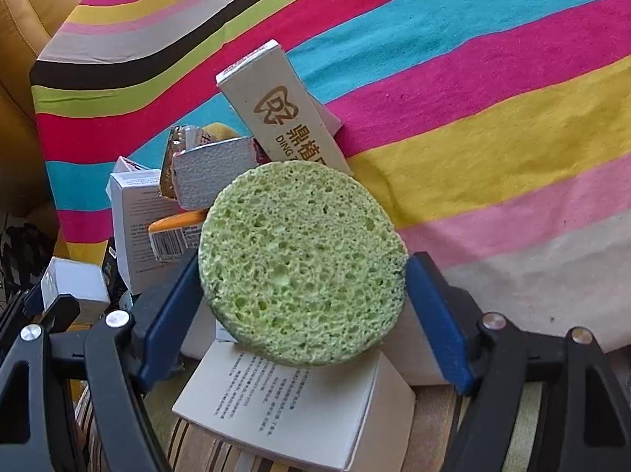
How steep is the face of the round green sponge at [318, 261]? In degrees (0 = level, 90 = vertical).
49 deg.

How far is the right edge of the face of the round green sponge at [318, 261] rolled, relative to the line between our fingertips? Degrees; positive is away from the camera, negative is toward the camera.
14

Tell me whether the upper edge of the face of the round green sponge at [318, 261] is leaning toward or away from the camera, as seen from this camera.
Away.

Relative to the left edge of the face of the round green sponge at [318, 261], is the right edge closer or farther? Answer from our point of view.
Farther.

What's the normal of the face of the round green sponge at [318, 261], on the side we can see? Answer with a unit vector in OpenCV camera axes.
x=0.27, y=-0.34, z=-0.90

